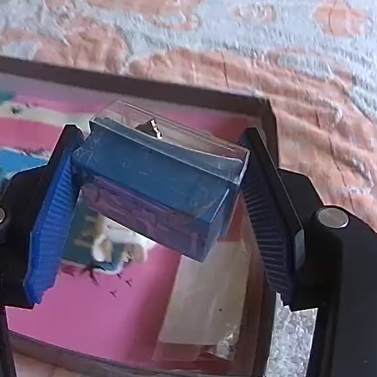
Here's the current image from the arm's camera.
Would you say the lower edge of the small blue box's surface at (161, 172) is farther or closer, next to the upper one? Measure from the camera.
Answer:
Closer.
